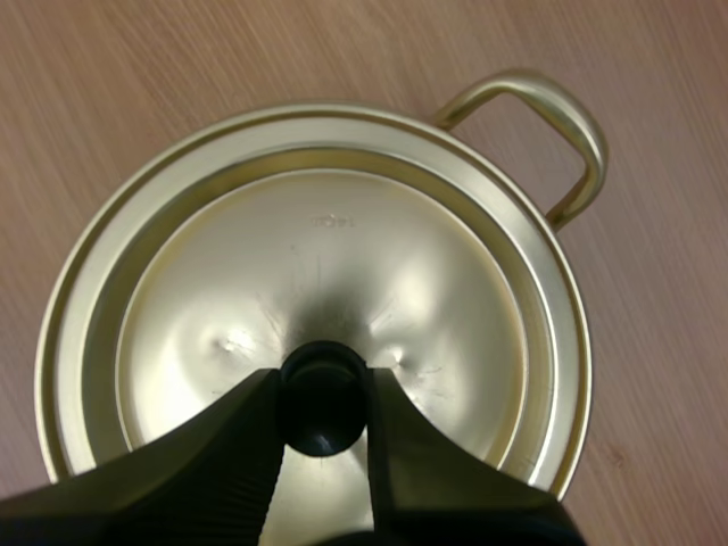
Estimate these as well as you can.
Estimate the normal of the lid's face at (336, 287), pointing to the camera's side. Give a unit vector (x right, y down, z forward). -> (0.04, 0.06, -1.00)
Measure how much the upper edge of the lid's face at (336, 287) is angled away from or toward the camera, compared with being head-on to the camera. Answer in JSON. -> {"direction": "toward", "degrees": 5}
